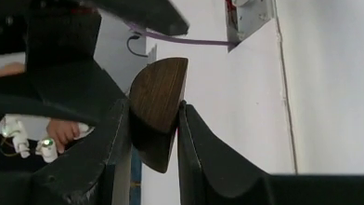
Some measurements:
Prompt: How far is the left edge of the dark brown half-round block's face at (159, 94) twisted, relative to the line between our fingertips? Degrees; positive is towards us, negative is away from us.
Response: -8

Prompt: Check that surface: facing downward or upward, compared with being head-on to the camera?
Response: up

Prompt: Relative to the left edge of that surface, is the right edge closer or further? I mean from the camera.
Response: closer

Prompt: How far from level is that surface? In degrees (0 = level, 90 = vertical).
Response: 63 degrees

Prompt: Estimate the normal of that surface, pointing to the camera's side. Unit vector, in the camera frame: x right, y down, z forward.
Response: [-0.09, -0.58, -0.81]

